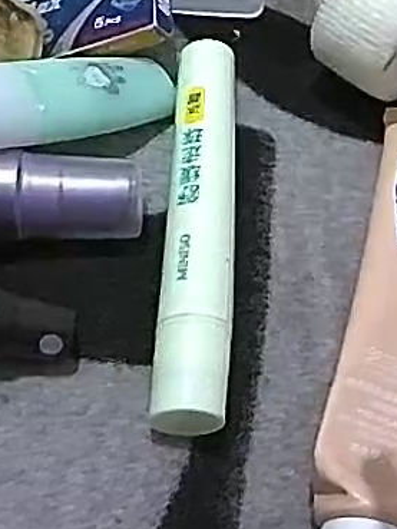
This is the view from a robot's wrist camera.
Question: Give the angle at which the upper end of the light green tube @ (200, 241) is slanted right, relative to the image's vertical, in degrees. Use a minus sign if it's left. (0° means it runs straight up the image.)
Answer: 3

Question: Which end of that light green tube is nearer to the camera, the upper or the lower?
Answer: Lower

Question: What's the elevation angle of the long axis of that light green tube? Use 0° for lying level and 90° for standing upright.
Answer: 1 degree

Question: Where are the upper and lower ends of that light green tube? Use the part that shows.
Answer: (205, 40) and (187, 439)

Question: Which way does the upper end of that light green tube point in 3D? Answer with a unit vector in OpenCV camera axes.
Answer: x=0.03, y=-0.86, z=0.51

